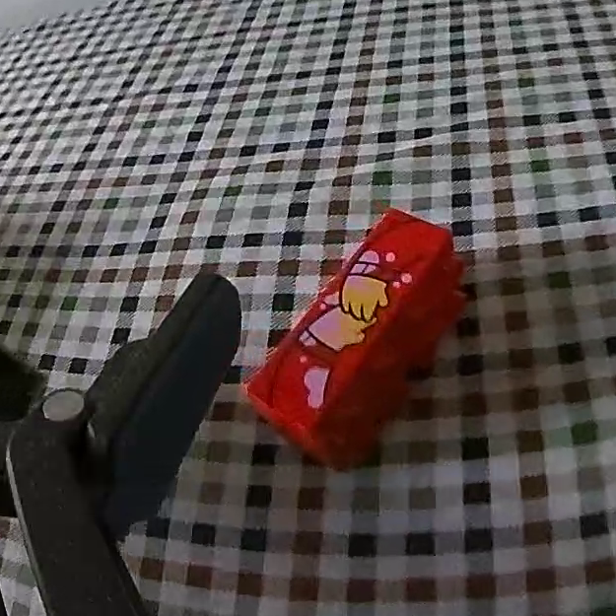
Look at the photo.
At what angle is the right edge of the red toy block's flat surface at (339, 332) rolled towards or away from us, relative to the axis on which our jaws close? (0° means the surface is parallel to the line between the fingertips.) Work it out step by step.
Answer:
Normal (right, down, forward): (-0.27, -0.51, -0.82)
Line between the fingertips: (0.97, 0.04, -0.23)
Result: 5° towards
